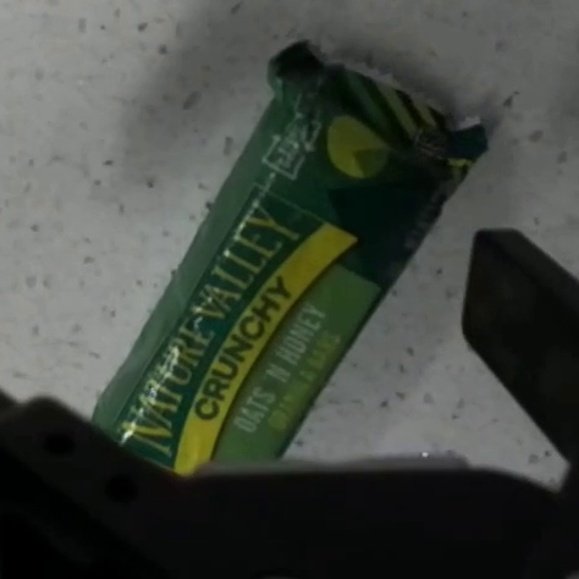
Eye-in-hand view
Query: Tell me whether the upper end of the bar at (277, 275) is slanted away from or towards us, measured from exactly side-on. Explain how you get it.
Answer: Ends: upper (394, 74); lower (161, 473)
Axis, lower to upper (right, down, forward): [0.50, -0.85, -0.16]
Result: Towards
